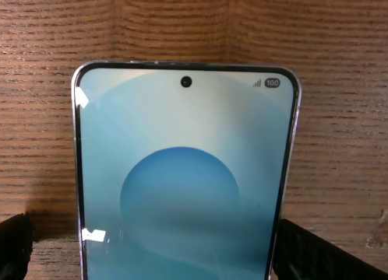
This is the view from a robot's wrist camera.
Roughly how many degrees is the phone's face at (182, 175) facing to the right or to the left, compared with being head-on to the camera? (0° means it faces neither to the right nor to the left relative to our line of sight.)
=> 7 deg right.
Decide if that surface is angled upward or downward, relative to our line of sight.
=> Down.
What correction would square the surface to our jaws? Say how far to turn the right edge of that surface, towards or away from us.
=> Turn it 1 deg towards us.
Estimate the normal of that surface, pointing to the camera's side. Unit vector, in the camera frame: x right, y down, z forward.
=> x=0.16, y=0.22, z=-0.96
